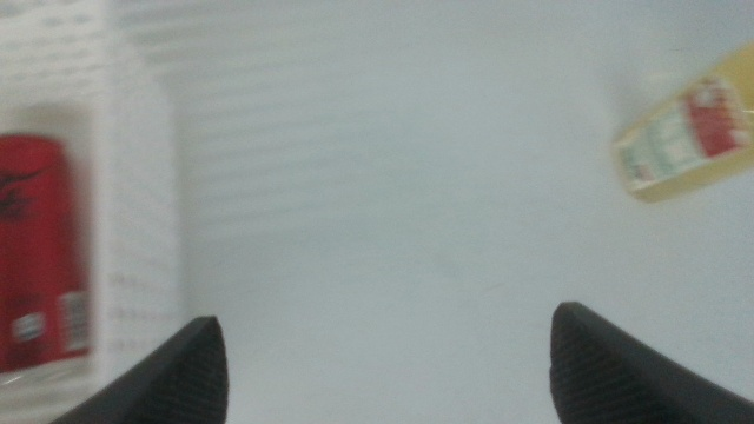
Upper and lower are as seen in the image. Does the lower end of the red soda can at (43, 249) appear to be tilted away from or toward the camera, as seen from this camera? Toward the camera
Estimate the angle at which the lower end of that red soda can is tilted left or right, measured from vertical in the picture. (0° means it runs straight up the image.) 2 degrees right
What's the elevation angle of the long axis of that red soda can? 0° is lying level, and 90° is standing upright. 5 degrees
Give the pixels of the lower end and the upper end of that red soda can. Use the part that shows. (48, 366) and (38, 135)
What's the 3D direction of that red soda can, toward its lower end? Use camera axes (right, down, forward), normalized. x=0.26, y=0.90, z=-0.35
